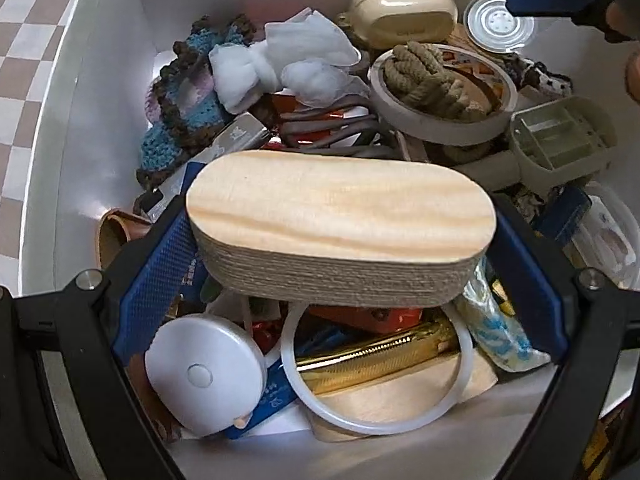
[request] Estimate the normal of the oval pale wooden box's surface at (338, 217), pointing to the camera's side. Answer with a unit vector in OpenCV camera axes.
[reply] [0.04, -0.52, -0.85]
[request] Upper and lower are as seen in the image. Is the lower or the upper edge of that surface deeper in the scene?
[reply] The upper edge
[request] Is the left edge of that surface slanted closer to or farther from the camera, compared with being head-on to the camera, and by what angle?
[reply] Closer to the camera by 5°
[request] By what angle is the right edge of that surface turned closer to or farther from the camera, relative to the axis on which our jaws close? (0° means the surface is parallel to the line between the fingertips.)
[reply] Farther from the camera by 3°
